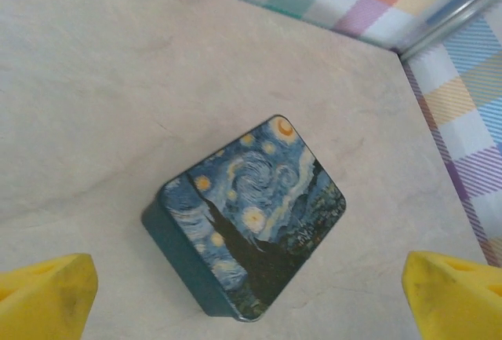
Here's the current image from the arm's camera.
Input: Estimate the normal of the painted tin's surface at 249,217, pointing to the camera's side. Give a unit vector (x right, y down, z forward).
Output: (0.50, -0.35, -0.79)
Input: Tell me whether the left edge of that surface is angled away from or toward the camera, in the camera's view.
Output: toward
